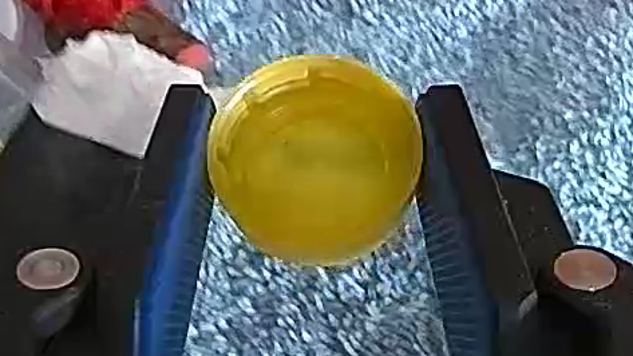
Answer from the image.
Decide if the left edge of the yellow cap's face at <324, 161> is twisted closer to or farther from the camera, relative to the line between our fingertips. farther from the camera
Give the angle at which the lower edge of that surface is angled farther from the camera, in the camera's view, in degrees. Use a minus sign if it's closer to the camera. -1
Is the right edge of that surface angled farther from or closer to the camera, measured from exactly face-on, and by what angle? 7° closer to the camera
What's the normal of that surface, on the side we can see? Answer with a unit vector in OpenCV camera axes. x=-0.13, y=0.00, z=-0.99
